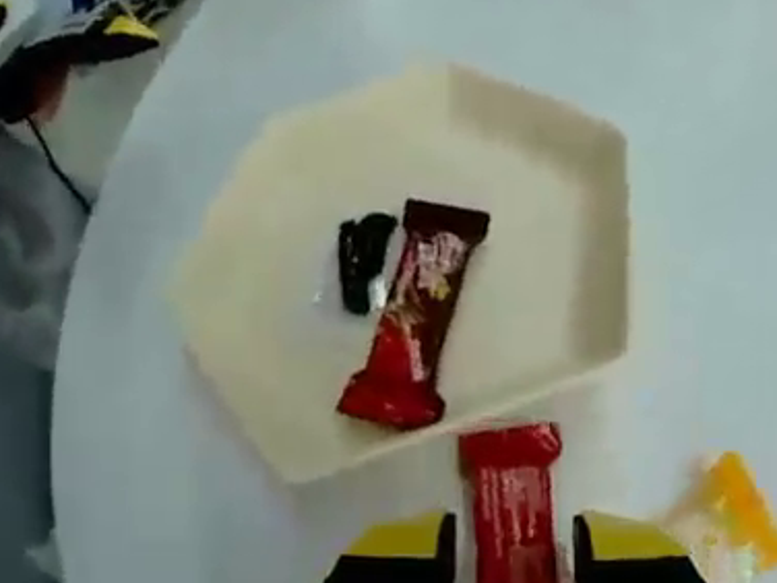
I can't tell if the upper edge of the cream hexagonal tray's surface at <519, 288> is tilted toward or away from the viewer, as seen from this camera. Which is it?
Away

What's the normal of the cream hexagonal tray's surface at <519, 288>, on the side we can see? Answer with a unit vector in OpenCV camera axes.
x=-0.26, y=-0.52, z=-0.81

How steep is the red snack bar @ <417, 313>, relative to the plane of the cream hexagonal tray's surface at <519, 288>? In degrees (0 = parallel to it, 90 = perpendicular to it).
1°

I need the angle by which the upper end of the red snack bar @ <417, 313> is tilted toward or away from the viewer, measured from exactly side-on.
Away by 26°

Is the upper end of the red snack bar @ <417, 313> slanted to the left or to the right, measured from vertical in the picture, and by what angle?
Right by 16°

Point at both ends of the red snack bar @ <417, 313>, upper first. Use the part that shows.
<451, 201> and <388, 426>

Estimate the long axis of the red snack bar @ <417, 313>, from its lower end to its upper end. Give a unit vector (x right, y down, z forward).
x=0.28, y=-0.86, z=0.43

